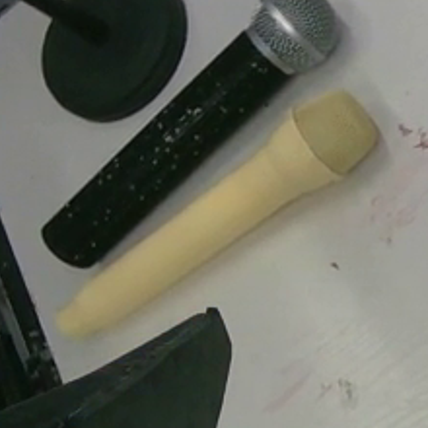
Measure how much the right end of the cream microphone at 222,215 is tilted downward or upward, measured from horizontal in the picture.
36° up
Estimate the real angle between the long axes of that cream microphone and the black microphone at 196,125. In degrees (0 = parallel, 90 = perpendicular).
9°
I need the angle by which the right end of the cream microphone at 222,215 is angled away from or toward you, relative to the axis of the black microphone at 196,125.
6° toward
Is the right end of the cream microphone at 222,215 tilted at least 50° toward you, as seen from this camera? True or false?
false
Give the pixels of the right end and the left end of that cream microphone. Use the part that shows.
366,111 and 63,332
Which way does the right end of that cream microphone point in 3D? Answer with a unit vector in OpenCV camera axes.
(0.70, -0.54, -0.47)
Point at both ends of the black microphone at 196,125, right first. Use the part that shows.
326,1 and 58,257
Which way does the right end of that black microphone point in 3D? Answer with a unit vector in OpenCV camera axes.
(0.67, -0.65, -0.37)
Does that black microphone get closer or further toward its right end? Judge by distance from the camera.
closer
